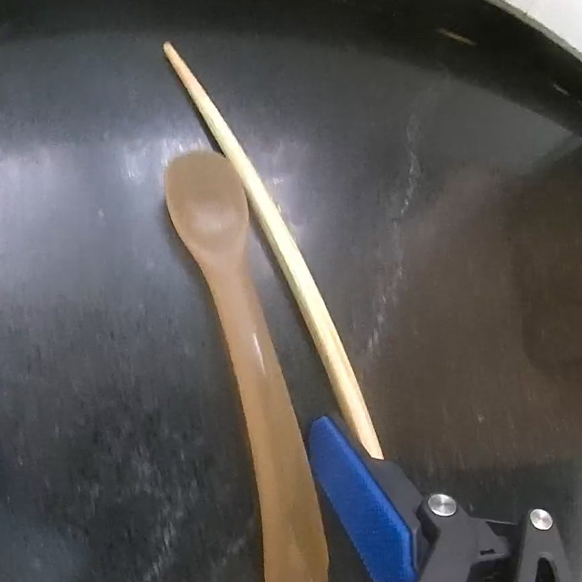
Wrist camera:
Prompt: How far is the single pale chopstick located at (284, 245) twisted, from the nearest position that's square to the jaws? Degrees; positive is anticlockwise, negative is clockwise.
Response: 23

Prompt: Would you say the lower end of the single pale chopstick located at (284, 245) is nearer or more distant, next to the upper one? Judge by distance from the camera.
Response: nearer

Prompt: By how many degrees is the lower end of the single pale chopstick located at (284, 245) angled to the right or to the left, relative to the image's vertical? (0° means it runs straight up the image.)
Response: to the right by 26 degrees

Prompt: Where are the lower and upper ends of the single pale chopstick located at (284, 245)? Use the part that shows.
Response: (371, 462) and (165, 44)

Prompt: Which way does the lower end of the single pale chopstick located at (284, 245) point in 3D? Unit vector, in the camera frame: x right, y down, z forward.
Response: [0.42, 0.90, -0.15]

